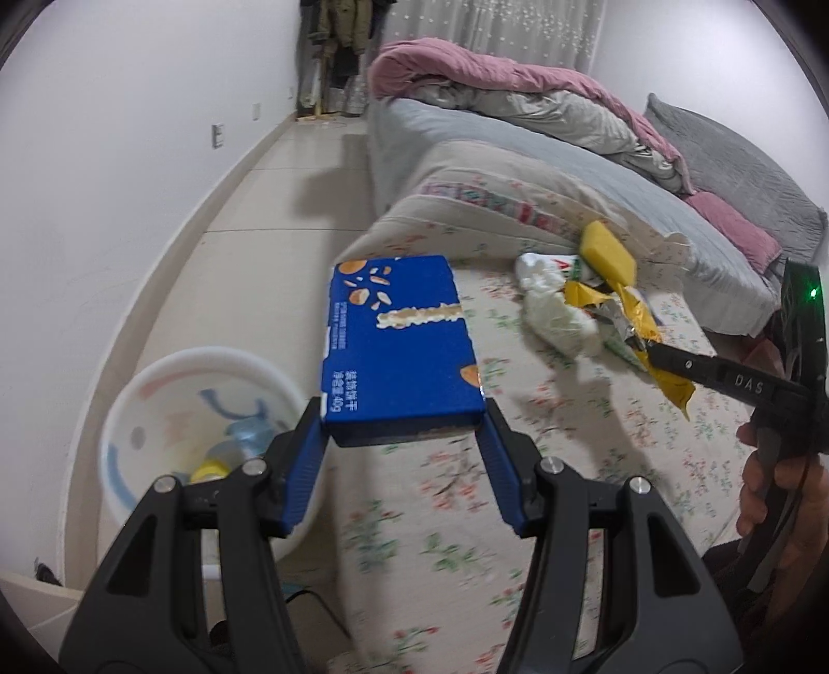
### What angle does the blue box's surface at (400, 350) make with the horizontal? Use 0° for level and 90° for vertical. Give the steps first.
Normal (right, down, forward): (0.04, -0.63, -0.77)
Up: (0.19, -0.64, -0.75)
Result: 9°

